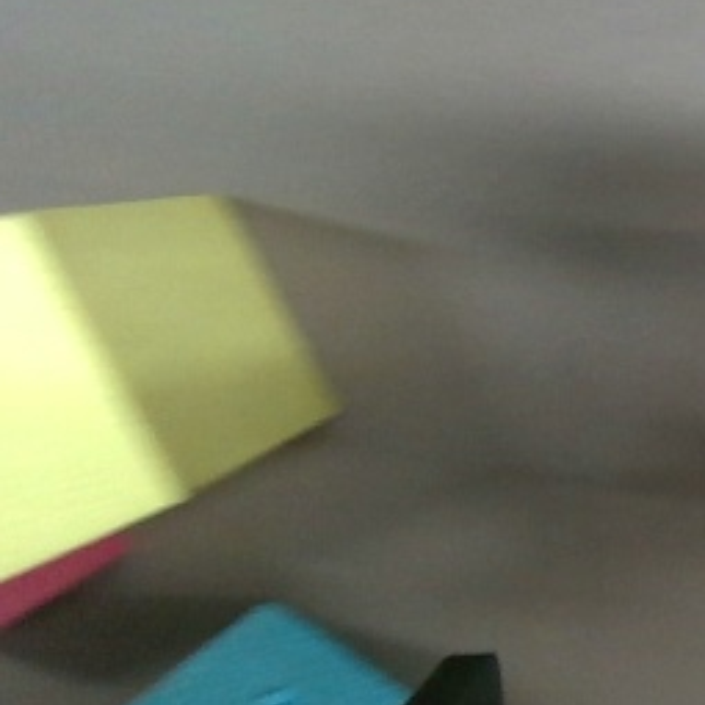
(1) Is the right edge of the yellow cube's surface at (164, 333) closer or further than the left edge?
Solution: further
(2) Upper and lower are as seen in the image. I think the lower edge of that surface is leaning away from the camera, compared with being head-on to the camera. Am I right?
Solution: no
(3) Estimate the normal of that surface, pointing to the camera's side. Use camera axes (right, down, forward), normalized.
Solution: (0.78, -0.38, -0.50)
